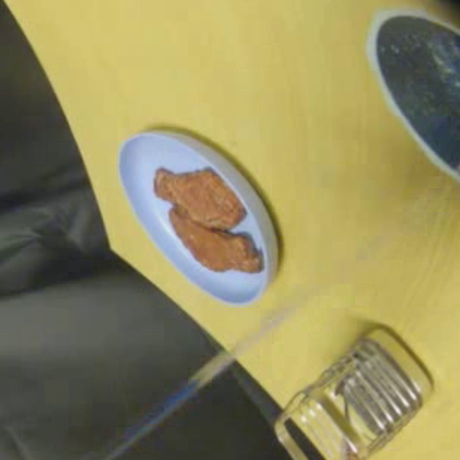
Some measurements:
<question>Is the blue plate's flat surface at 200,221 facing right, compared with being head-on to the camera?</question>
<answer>no</answer>
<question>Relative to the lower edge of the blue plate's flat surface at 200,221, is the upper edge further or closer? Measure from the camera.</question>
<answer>closer</answer>
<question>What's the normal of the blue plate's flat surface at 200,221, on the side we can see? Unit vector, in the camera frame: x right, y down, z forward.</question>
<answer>[-0.77, 0.38, -0.52]</answer>
